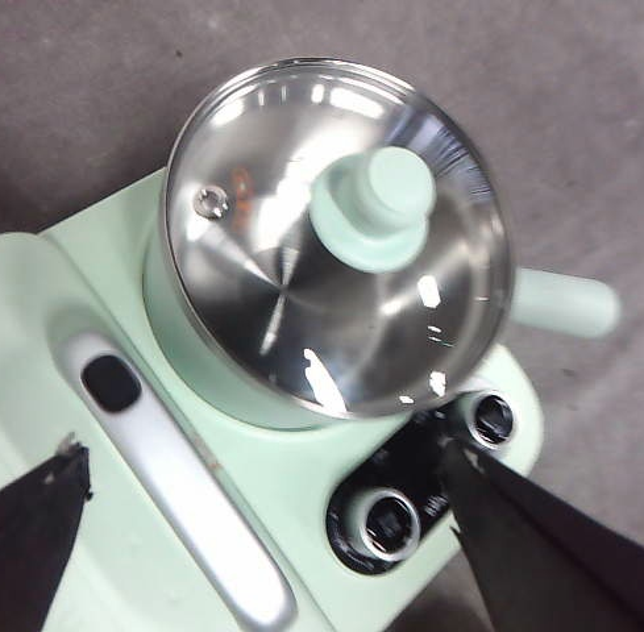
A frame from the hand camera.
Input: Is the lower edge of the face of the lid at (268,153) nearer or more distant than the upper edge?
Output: nearer
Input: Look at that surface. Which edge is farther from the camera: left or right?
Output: the right edge
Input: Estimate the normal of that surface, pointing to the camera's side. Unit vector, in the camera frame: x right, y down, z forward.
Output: (0.40, -0.21, -0.89)
